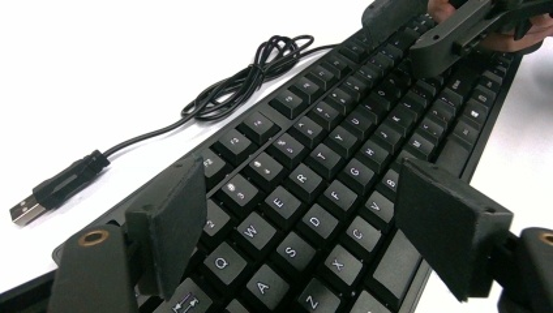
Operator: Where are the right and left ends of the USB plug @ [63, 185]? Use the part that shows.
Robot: [104, 156] and [13, 221]
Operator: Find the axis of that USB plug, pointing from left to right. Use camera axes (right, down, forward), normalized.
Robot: (0.63, -0.64, 0.44)
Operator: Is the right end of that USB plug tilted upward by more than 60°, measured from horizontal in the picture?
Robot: no
